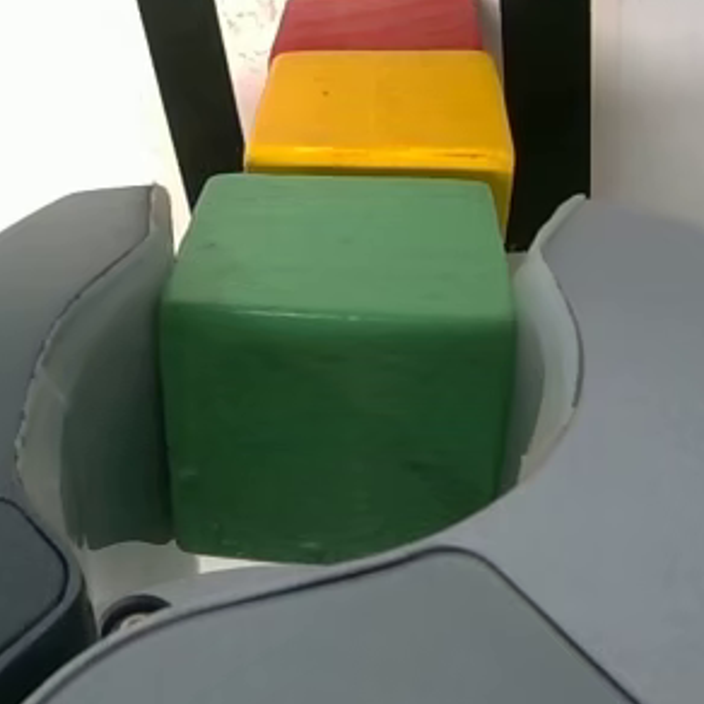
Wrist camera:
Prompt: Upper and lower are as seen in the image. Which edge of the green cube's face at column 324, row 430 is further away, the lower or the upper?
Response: Lower.

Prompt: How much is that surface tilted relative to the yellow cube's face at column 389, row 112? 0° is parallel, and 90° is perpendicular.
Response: 83°.

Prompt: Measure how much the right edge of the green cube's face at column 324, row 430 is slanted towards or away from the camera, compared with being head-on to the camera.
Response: Towards by 7°.

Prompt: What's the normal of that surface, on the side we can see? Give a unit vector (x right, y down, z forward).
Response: [-0.07, 0.51, -0.86]

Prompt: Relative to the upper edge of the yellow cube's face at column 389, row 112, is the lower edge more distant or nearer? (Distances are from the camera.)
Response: Nearer.

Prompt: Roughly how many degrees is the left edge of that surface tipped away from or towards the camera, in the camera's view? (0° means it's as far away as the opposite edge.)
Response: Towards by 4°.

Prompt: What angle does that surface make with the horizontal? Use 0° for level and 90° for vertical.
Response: 89°.

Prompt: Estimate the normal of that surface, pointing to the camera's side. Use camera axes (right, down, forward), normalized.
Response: [0.03, -0.79, -0.61]

